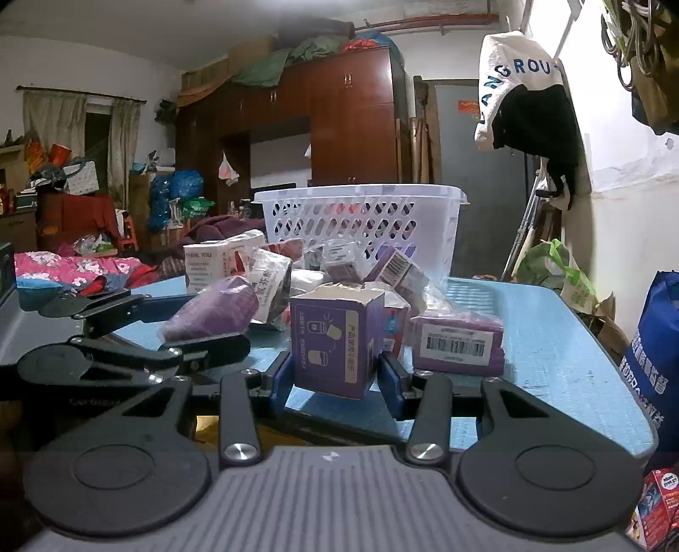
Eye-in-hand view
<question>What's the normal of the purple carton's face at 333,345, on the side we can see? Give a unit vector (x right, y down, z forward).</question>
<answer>[-0.34, -0.02, -0.94]</answer>
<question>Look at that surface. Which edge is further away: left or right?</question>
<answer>Left.</answer>
